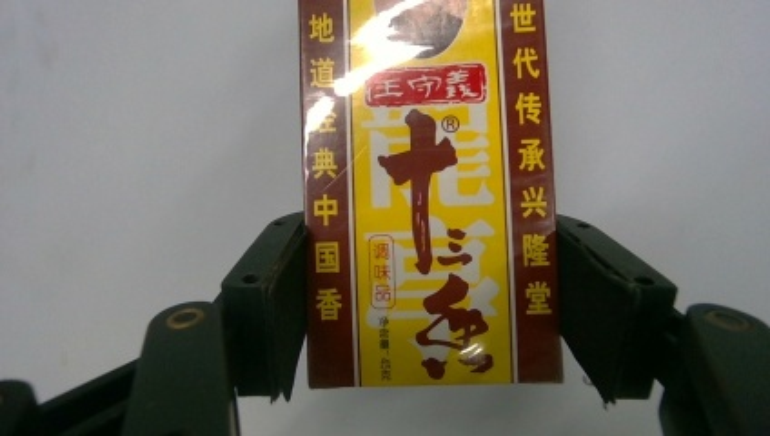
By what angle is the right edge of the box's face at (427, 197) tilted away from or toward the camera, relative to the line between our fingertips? 5° toward the camera
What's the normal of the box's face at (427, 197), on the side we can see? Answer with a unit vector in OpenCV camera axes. (-0.09, -0.05, -0.99)
